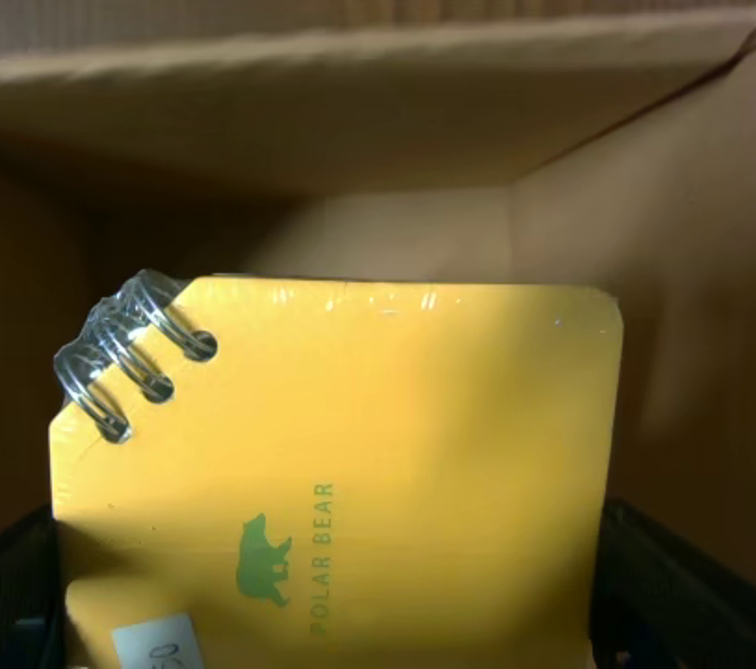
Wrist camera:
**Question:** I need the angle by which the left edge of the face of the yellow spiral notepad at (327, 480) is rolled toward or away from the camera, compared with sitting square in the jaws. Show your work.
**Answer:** Normal (right, down, forward): (0.13, 0.12, -0.98)
Line between the fingertips: (1.00, 0.01, 0.09)
Result: toward by 2°

